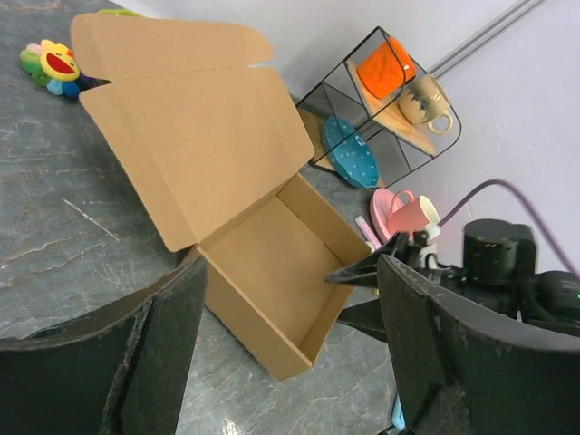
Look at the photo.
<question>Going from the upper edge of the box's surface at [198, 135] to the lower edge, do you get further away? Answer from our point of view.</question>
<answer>no</answer>
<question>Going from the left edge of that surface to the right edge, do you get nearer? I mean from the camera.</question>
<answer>no</answer>
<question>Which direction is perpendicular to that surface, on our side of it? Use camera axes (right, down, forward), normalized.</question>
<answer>[0.78, -0.18, -0.60]</answer>
